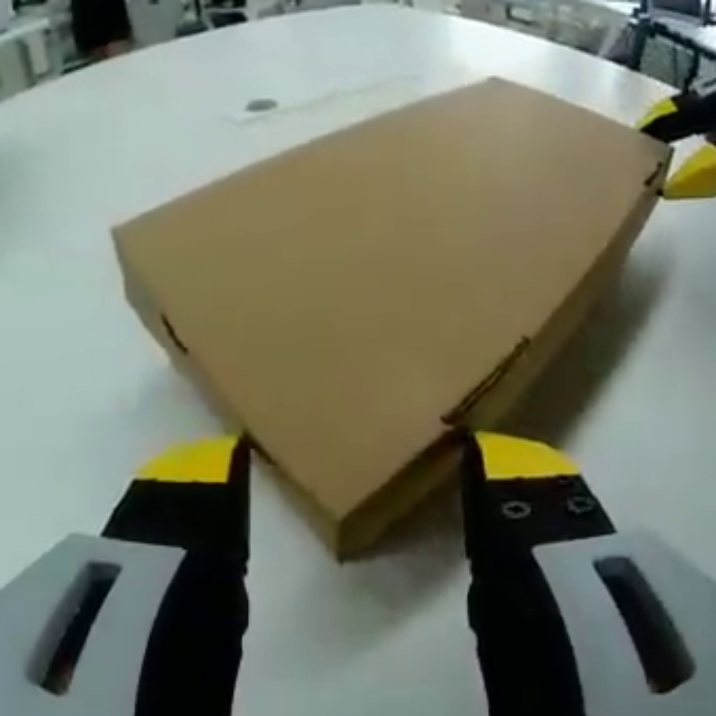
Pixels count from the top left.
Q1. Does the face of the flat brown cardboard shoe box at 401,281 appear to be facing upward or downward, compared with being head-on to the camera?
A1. up

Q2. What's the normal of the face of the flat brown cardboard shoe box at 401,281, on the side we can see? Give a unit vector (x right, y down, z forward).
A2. (0.01, -0.57, -0.82)

